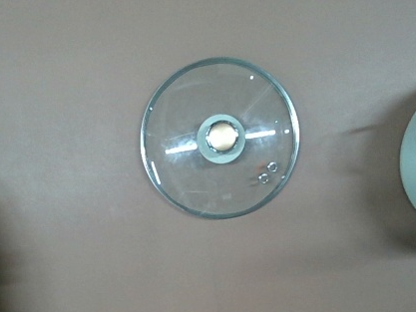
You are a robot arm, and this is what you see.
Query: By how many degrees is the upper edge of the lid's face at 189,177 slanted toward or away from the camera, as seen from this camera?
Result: 1° away.
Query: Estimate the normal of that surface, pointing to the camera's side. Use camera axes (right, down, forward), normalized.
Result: [0.03, -0.07, -1.00]
